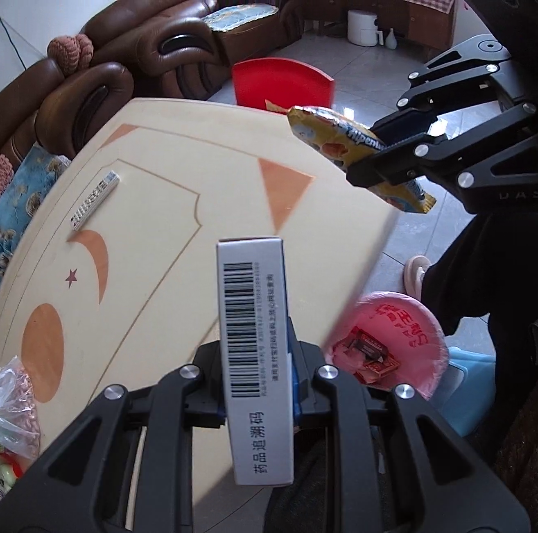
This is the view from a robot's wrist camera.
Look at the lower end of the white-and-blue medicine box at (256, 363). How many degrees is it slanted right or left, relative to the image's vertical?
4 degrees right
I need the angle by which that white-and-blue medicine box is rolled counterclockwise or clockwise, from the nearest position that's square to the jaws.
5 degrees counterclockwise
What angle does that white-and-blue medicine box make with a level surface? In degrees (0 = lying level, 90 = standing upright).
13 degrees
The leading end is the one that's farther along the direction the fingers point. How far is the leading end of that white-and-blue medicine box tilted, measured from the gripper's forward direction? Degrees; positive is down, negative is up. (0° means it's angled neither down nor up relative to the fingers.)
-66
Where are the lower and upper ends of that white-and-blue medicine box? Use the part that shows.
(266, 486) and (247, 238)
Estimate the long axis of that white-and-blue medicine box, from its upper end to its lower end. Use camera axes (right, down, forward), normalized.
x=0.07, y=0.99, z=-0.13
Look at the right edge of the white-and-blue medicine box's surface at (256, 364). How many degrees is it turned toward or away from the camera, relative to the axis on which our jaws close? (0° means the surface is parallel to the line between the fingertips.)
2 degrees toward
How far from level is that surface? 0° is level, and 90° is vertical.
16 degrees
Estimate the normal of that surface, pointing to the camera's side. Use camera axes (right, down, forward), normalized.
x=0.02, y=-0.14, z=-0.99
